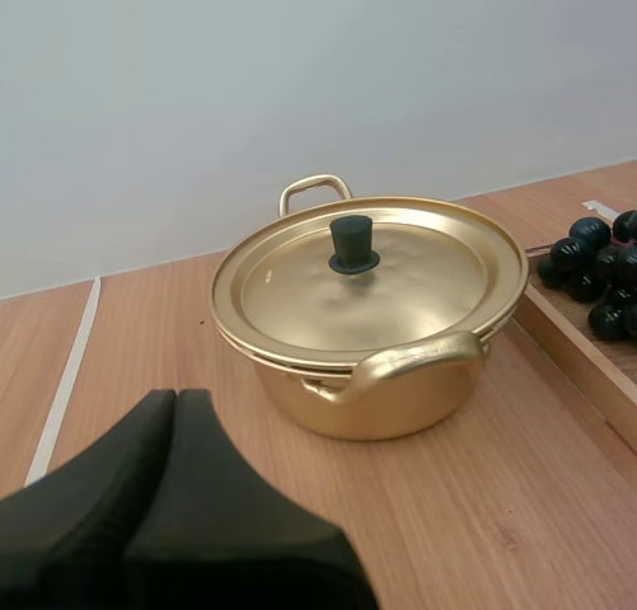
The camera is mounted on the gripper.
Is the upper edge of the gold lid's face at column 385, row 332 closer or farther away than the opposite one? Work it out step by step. Normal (right, down, forward): (-0.14, -0.81, -0.57)
Result: farther away
